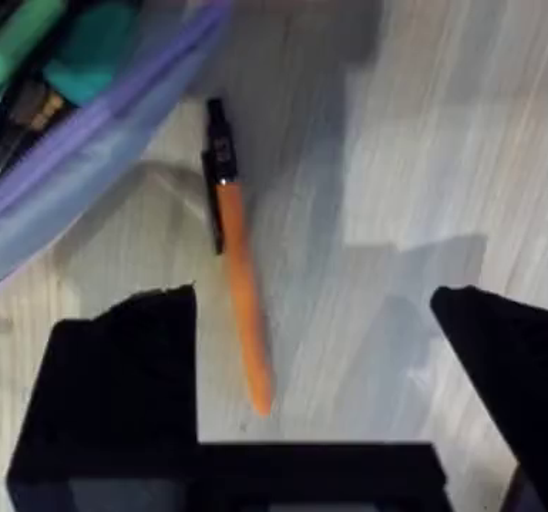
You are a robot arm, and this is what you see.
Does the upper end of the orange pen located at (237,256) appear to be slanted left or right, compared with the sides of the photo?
left
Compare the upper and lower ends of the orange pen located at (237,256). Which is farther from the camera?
the lower end
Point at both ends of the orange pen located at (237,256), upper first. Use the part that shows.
(208,100) and (267,414)
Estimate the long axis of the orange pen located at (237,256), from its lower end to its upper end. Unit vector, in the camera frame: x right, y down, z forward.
x=-0.15, y=-0.94, z=-0.32
